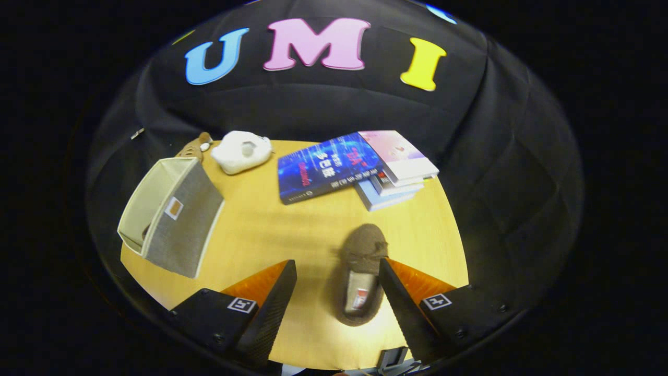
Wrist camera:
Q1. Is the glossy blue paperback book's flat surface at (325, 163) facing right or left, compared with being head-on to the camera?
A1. Left

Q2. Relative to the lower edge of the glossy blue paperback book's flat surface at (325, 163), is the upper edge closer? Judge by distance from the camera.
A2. No

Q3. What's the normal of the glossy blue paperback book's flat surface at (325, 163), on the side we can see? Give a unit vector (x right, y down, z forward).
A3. x=-0.19, y=-0.58, z=-0.79

